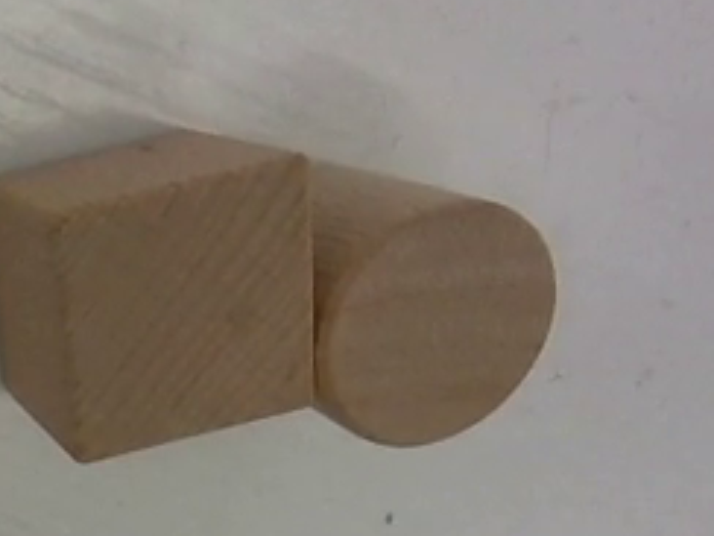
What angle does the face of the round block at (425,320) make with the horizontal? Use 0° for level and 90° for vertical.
2°
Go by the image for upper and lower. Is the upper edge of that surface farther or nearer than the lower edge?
Nearer
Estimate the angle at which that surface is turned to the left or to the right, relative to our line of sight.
Right by 36°
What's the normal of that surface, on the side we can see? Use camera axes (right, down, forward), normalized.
(0.53, 0.19, -0.83)
